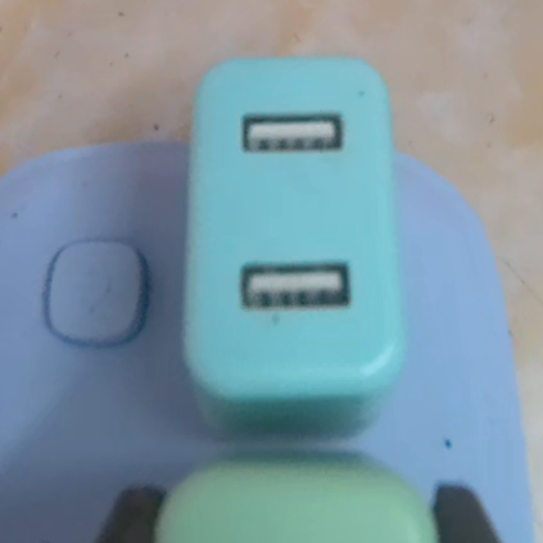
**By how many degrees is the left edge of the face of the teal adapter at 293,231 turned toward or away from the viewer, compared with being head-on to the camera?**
3 degrees toward.

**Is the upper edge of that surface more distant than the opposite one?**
Yes.

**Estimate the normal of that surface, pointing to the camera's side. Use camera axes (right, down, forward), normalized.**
x=0.03, y=-0.26, z=-0.97

